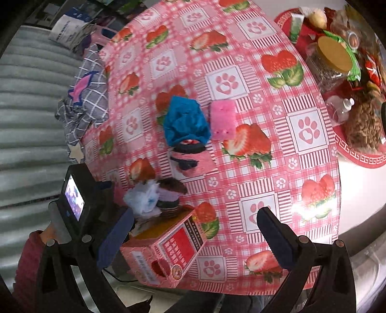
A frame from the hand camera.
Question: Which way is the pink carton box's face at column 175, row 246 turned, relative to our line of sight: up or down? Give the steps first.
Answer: Normal (right, down, forward): [0.85, -0.39, -0.35]
Result: up

